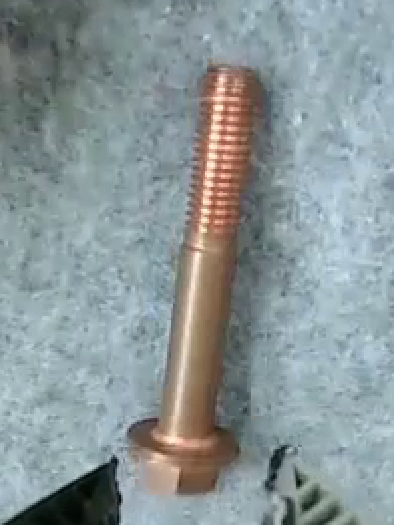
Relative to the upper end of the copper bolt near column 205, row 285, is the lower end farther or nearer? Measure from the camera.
Farther

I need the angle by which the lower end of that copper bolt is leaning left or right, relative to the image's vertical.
8 degrees left

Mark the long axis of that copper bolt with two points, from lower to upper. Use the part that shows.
column 177, row 495 and column 235, row 67

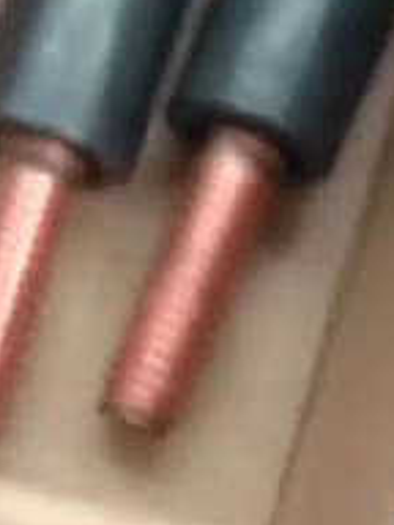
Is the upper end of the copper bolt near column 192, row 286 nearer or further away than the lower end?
Further away

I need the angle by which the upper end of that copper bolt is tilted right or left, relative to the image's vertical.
25 degrees right

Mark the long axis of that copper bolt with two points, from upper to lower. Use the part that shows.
column 262, row 138 and column 126, row 424

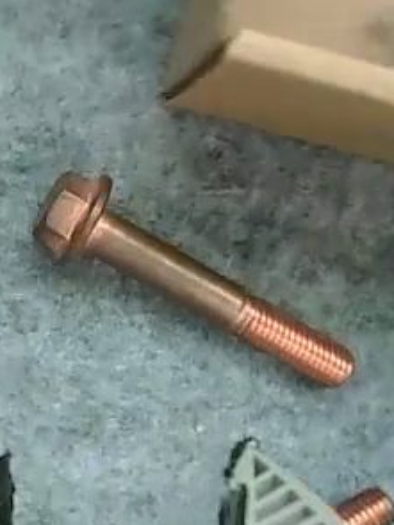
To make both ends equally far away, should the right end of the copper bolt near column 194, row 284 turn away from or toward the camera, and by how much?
Turn it 15 degrees toward the camera

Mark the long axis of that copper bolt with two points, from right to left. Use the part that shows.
column 350, row 375 and column 45, row 197

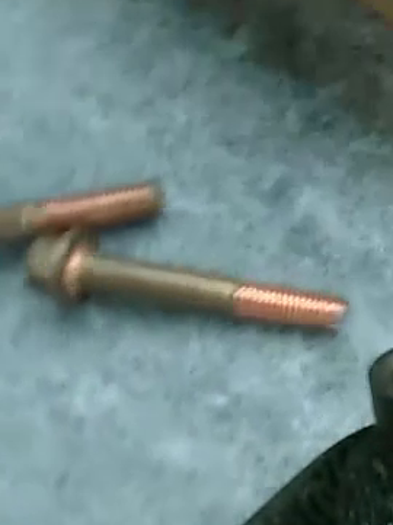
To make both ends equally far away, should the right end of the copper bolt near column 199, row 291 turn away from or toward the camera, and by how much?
Turn it 14 degrees away from the camera

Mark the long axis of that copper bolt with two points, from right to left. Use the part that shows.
column 344, row 319 and column 27, row 258

